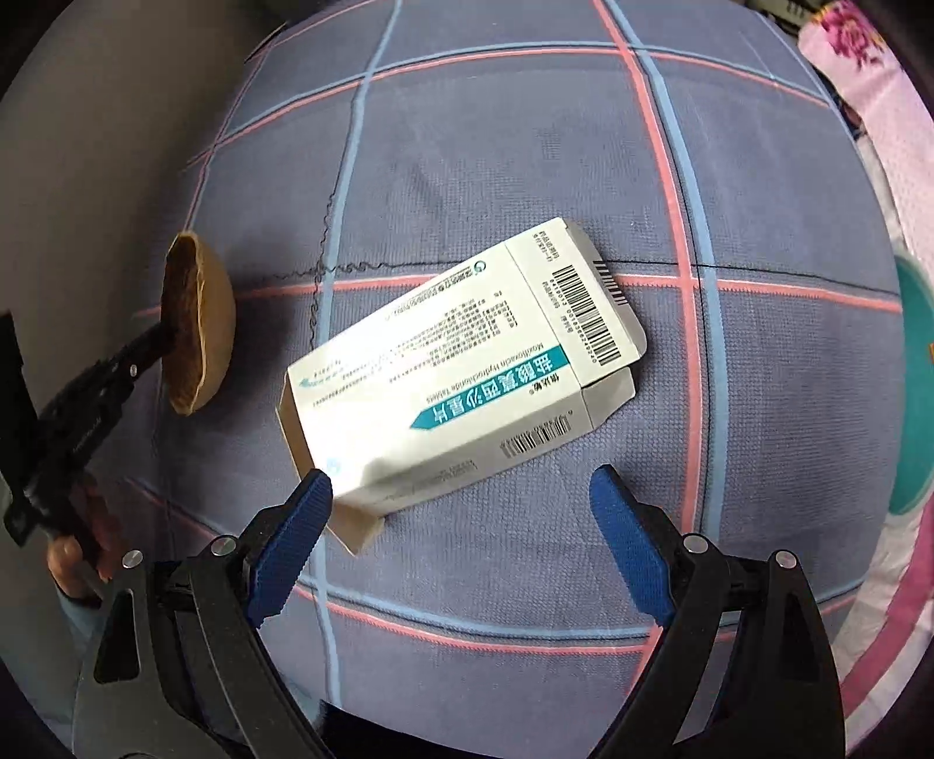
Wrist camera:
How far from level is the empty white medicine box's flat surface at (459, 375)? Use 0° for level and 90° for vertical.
3 deg
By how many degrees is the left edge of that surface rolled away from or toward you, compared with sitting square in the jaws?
Away by 17 deg
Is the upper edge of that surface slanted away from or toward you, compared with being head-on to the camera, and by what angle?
Away by 8 deg
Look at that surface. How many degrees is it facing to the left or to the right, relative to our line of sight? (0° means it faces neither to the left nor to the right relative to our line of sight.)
Left by 17 deg
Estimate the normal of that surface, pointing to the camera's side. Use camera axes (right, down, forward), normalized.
(-0.27, -0.11, -0.96)
